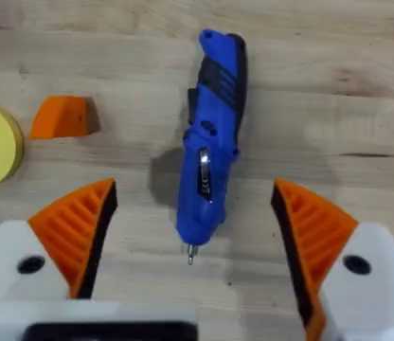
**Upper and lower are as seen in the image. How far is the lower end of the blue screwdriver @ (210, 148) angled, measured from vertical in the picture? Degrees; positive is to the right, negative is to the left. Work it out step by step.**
Ends: lower (191, 261); upper (229, 32)
Result: -9

